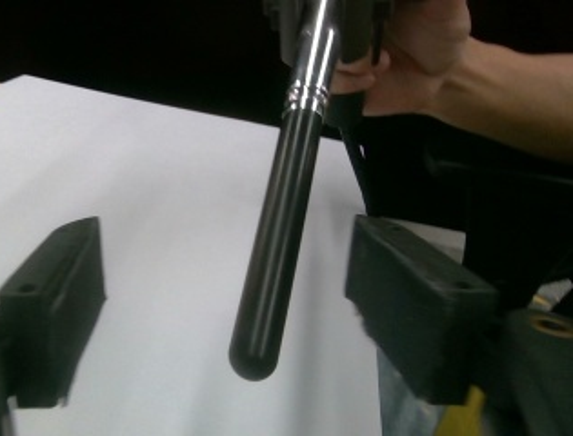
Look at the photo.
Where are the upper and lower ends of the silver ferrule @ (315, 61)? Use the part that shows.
(326, 0) and (304, 116)
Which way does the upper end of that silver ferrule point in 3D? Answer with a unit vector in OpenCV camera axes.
(0.17, -0.91, 0.37)
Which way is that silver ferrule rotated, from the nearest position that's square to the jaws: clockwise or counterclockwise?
clockwise
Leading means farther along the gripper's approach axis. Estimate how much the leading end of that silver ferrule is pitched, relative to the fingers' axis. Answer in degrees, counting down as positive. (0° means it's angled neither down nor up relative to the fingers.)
-53
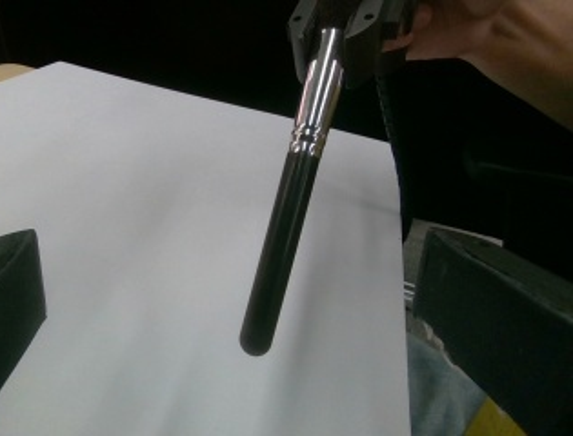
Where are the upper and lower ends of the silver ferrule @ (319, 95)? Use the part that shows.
(336, 29) and (304, 154)
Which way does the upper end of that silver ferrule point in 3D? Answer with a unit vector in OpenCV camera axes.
(0.24, -0.97, 0.10)
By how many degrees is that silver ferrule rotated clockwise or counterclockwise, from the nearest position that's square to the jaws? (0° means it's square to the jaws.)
16 deg clockwise
